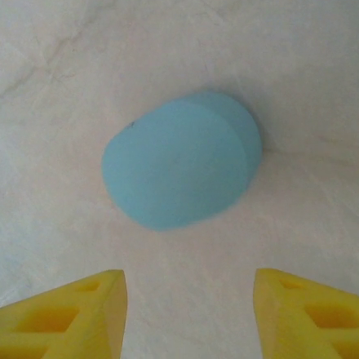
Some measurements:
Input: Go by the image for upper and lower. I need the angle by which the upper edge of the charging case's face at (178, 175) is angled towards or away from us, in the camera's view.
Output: towards us by 29 degrees
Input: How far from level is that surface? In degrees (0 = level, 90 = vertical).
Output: 0 degrees
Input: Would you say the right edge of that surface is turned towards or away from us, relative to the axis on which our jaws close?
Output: towards us
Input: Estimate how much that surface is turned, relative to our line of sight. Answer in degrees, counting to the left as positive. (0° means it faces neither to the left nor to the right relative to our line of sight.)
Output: 31
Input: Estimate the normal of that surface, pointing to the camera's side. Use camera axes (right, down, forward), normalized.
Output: [-0.47, 0.43, -0.77]
